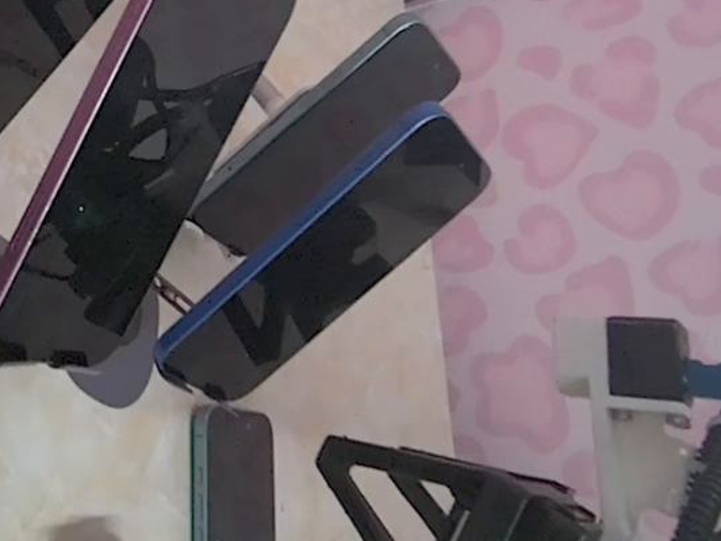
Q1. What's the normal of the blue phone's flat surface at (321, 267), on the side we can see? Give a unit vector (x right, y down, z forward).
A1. [0.54, 0.70, -0.47]

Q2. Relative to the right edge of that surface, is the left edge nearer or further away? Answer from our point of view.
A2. Nearer

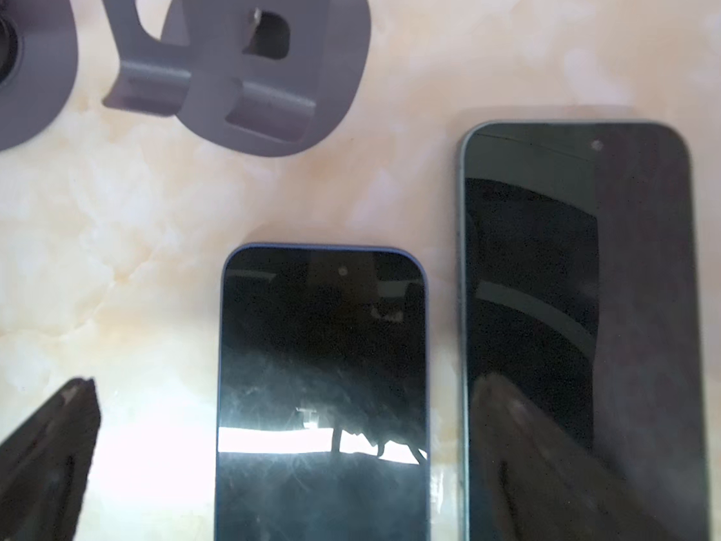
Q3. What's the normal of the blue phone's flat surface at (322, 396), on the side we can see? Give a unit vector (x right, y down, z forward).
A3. [0.06, 0.17, -0.98]

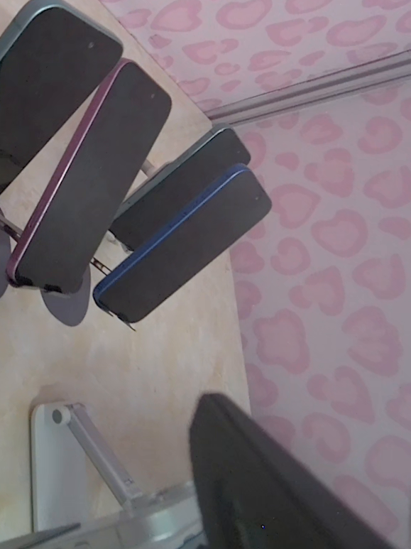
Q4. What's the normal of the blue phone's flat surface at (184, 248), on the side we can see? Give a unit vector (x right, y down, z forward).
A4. [0.55, 0.68, -0.49]

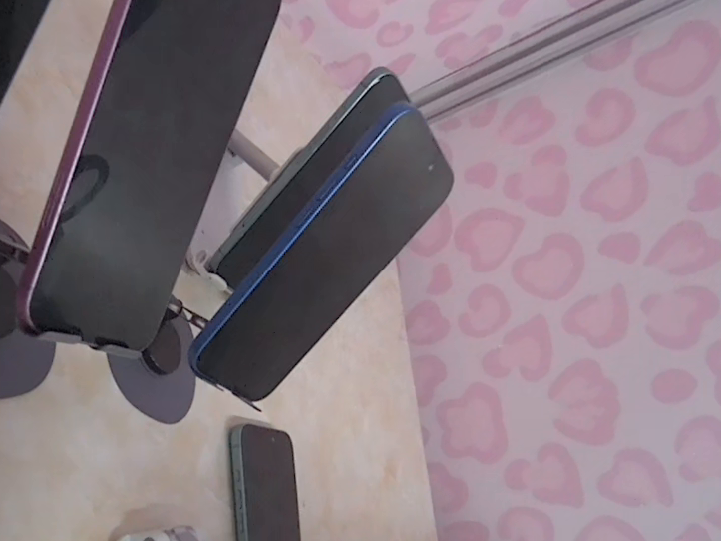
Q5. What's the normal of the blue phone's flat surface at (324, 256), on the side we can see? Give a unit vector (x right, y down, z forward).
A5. [0.61, 0.54, -0.58]

